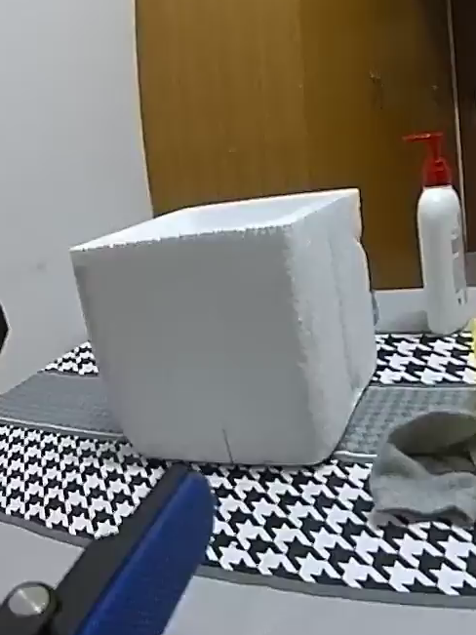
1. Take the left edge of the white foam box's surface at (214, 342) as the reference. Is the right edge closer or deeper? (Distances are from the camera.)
Closer.
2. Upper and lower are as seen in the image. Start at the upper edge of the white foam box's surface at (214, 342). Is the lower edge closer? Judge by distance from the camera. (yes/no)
No.
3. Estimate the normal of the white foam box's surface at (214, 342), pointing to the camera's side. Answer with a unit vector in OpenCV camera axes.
[-0.40, 0.32, -0.86]
